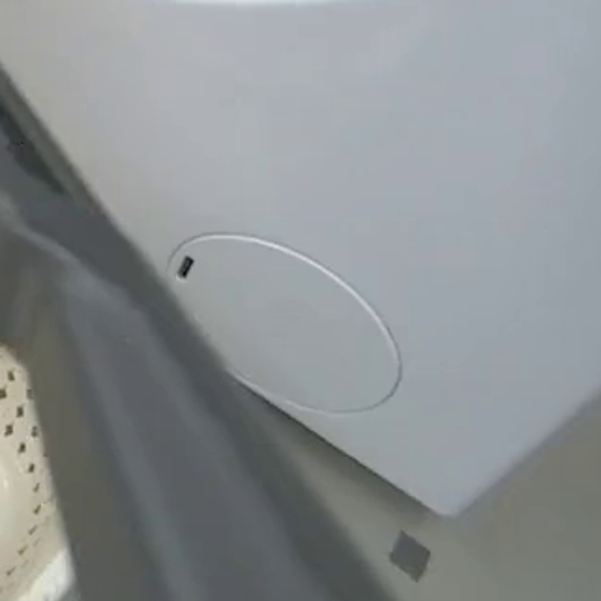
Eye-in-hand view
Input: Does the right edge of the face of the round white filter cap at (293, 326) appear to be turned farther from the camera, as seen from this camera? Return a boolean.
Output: False
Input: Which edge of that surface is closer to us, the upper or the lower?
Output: Upper.
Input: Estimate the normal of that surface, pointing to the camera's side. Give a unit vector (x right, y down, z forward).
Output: (-0.37, 0.65, -0.67)
